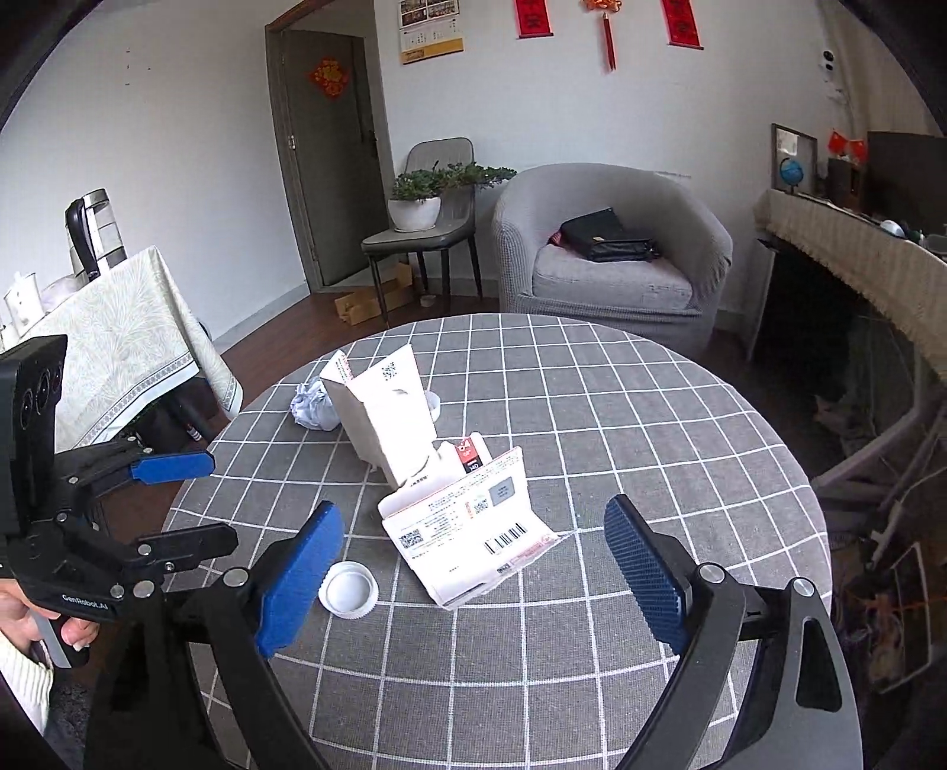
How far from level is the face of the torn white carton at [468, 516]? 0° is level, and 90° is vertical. 82 degrees
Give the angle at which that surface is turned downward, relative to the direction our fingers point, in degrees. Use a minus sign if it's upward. 11
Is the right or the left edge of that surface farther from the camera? The right edge
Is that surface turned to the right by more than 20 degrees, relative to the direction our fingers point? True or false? True
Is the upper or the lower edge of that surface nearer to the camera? The upper edge
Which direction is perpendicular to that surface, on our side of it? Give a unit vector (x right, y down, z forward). x=0.48, y=0.35, z=-0.80
